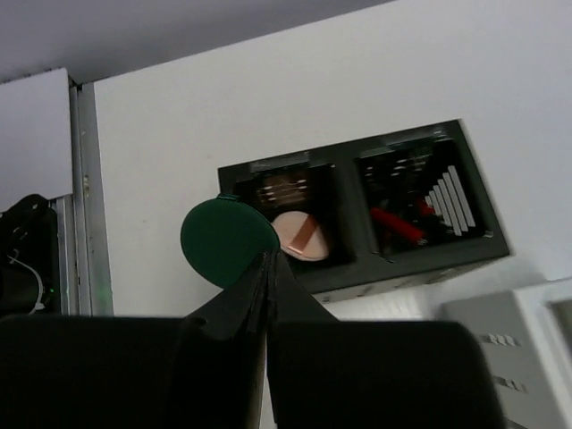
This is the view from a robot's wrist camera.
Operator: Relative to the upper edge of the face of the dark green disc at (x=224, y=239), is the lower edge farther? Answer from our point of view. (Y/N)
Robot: Y
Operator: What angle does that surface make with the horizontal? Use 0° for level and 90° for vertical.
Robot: 35 degrees
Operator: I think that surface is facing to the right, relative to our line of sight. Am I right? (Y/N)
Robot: N
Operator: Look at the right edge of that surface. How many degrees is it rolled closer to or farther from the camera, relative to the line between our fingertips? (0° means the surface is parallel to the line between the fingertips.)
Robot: 18 degrees closer to the camera
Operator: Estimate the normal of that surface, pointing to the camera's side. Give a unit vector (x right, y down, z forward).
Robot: [-0.31, 0.26, -0.92]
